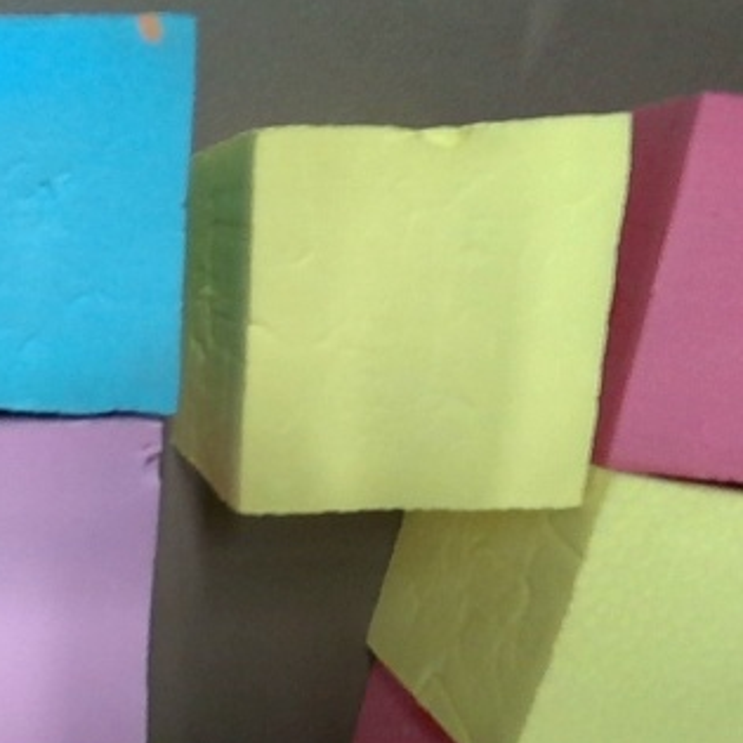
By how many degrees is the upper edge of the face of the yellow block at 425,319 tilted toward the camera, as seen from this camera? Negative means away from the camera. 7
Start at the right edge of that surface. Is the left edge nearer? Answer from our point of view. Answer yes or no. Yes
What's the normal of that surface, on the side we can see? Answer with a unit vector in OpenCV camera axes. (0.37, 0.16, -0.92)
